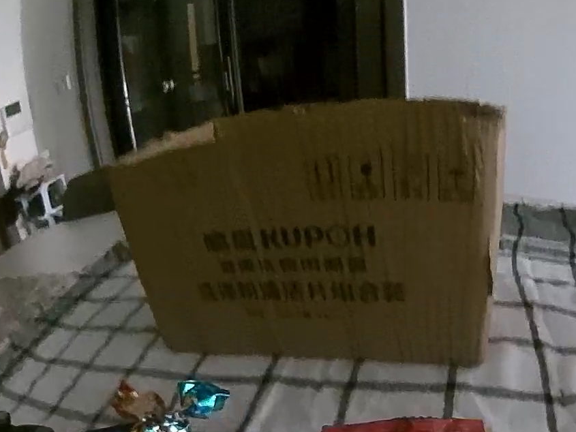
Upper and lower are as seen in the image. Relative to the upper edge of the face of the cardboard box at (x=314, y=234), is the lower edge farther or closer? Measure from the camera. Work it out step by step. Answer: Normal (right, down, forward): [-0.35, 0.37, -0.86]
Result: farther
